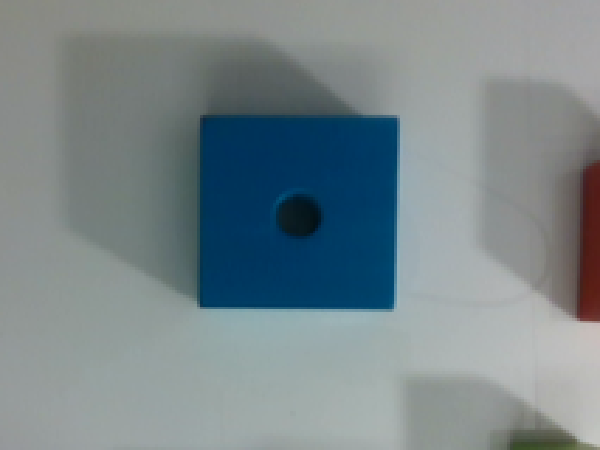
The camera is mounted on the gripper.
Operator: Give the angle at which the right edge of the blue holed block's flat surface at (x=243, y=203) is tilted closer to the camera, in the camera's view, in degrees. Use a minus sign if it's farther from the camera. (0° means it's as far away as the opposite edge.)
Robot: 0
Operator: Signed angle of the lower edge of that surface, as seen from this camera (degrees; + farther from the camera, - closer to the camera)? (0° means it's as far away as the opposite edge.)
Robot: -4
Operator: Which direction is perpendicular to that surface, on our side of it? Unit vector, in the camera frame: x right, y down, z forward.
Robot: [0.07, -0.05, -1.00]
